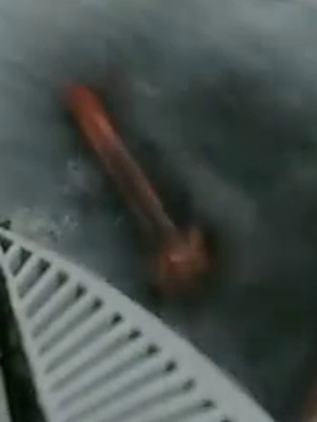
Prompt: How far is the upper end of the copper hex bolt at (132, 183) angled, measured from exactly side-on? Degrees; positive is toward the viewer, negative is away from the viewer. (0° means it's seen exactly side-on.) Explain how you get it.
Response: Ends: upper (71, 87); lower (195, 283)
Axis, lower to upper (right, down, forward): [-0.47, -0.75, 0.47]
Result: -32

